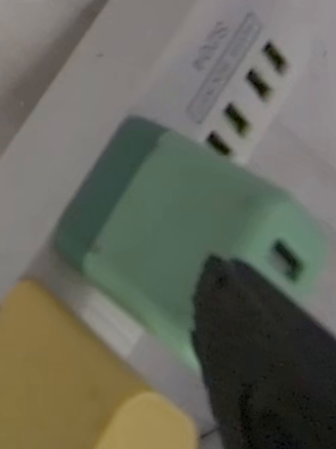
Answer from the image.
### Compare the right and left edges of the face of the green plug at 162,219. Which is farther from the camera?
left

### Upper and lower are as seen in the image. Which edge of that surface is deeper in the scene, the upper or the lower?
upper

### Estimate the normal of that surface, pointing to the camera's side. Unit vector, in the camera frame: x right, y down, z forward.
x=-0.31, y=-0.28, z=-0.91

